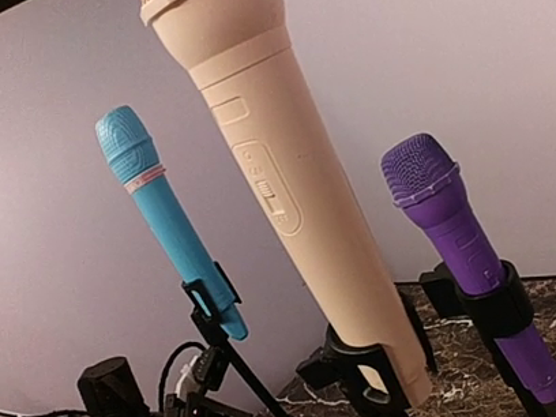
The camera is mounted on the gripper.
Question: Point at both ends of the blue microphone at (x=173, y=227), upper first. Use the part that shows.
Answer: (x=106, y=114) and (x=249, y=334)

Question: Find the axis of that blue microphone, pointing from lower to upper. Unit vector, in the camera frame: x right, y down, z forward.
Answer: x=-0.52, y=-0.83, z=-0.20

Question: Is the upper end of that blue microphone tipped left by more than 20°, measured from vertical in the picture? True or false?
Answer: True.

